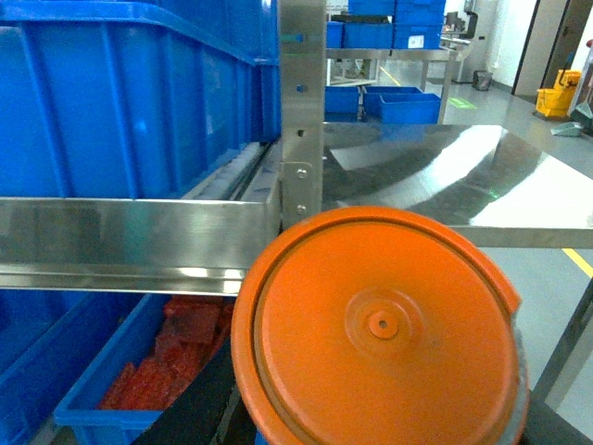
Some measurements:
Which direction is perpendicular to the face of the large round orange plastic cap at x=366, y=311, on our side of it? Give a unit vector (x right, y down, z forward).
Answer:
[-0.01, -0.23, -0.97]
